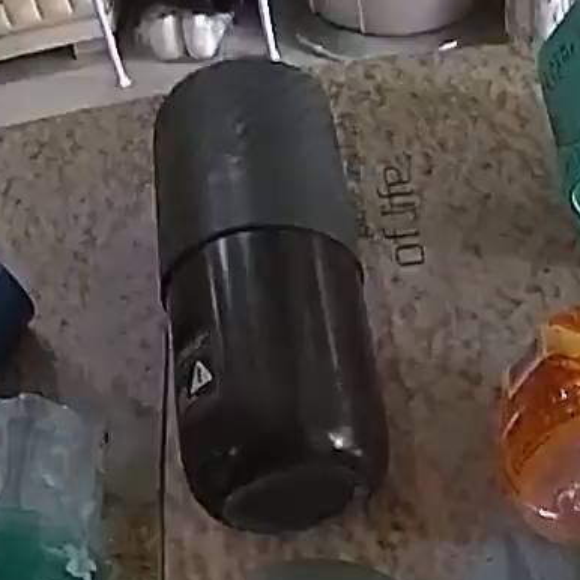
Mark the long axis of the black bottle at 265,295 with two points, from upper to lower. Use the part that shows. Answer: 249,60 and 287,531
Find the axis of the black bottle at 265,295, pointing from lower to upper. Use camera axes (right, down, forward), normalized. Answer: x=-0.08, y=-0.83, z=0.55
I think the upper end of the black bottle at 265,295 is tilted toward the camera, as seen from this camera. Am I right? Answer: No.
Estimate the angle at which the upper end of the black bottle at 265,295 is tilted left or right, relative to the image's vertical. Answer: 5° left.
